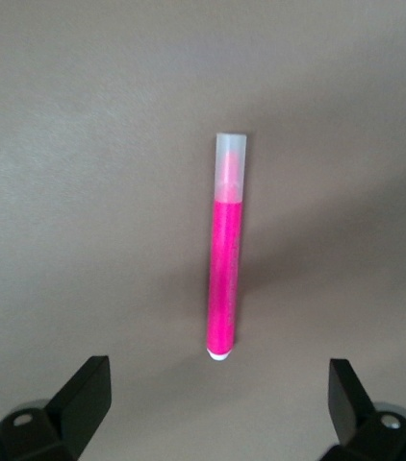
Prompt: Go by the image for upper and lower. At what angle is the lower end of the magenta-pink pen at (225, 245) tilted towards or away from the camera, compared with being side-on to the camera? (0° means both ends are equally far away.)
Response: 19° away from the camera

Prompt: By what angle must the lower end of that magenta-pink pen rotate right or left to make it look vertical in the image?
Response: turn it 3° right

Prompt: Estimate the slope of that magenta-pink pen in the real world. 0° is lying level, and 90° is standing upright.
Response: 0°

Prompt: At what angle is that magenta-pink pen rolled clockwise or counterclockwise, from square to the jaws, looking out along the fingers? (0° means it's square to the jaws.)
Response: 4° clockwise

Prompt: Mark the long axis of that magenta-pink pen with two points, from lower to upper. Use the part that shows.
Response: (219, 359) and (230, 133)

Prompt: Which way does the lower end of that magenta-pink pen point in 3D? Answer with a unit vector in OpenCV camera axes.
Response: [-0.03, 0.96, 0.27]

